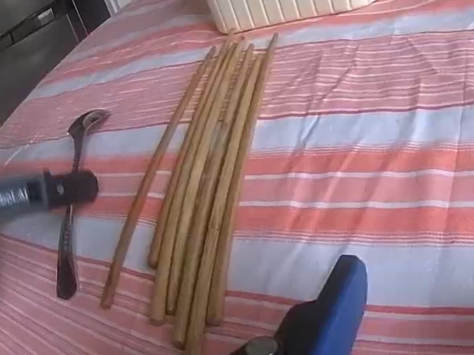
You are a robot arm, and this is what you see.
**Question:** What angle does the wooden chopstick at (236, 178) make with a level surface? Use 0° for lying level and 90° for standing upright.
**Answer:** 0°

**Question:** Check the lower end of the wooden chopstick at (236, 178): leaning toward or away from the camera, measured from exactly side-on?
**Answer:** toward

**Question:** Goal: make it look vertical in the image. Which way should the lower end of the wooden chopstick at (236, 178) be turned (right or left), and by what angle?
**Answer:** turn it 12° right

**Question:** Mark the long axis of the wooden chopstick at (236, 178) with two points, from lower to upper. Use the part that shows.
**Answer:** (213, 325) and (276, 35)

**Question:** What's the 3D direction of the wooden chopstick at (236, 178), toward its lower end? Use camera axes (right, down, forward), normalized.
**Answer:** [-0.16, 0.70, -0.70]

